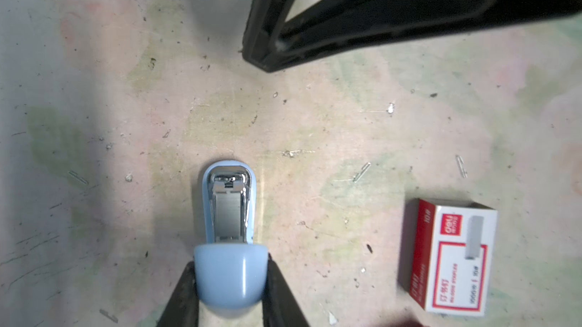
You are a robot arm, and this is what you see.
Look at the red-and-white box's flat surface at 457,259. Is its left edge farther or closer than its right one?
closer

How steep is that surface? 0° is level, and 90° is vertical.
0 deg

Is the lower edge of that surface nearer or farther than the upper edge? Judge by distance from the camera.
farther

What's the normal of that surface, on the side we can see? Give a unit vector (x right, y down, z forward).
x=0.22, y=0.17, z=-0.96

